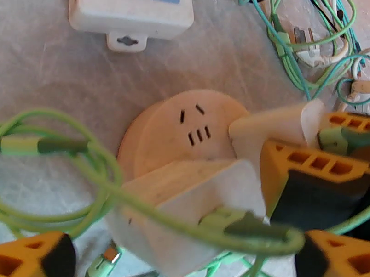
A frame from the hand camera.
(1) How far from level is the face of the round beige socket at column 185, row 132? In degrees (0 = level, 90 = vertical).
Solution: 5°
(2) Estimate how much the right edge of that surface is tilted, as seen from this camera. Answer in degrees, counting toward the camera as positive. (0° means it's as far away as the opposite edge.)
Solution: -28
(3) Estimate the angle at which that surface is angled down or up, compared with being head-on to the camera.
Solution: Up by 11°
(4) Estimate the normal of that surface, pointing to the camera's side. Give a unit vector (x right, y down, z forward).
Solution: (0.46, -0.15, -0.87)
